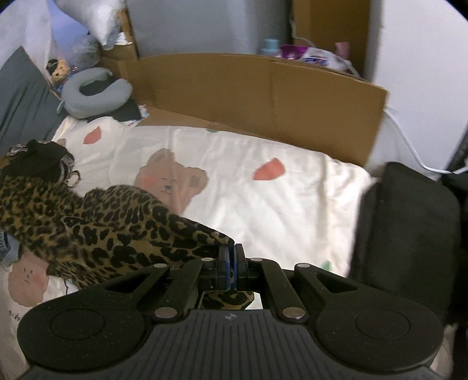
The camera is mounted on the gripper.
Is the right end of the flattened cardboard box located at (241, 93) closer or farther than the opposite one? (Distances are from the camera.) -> Closer
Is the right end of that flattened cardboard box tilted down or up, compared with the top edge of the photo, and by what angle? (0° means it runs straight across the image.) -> 12° down
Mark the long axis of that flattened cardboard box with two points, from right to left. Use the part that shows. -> (377, 138) and (100, 78)
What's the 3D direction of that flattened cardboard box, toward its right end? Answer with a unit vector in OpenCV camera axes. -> (0.81, 0.40, -0.43)
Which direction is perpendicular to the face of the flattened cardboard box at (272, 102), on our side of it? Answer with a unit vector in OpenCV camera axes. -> (-0.59, 0.66, -0.48)
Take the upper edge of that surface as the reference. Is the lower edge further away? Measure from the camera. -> Yes
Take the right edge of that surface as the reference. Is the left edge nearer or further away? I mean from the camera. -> Further away
